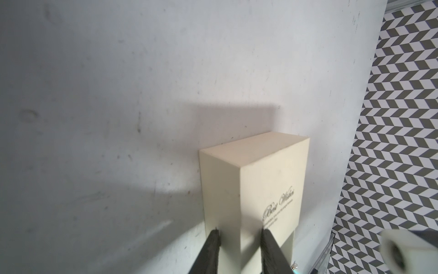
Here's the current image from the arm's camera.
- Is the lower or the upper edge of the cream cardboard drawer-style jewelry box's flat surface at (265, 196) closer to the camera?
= The upper edge
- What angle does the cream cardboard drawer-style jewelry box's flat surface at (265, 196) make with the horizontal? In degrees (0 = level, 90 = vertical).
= 2°
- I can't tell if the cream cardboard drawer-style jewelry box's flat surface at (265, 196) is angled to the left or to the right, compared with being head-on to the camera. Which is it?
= Right
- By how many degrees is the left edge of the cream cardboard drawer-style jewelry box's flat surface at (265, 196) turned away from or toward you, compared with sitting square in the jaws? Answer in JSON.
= {"direction": "toward", "degrees": 43}
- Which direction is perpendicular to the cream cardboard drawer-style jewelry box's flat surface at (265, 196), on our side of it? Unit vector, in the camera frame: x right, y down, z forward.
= (0.64, 0.15, -0.76)
